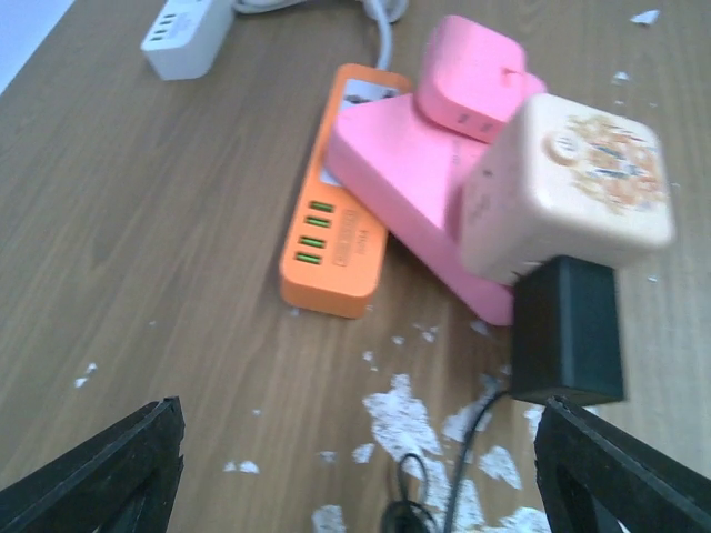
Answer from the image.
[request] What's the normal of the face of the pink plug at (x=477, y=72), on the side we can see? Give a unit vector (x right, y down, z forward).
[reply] [0.32, -0.36, -0.88]
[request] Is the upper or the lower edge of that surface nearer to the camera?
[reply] The lower edge.
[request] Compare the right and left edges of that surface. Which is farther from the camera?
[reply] The right edge.
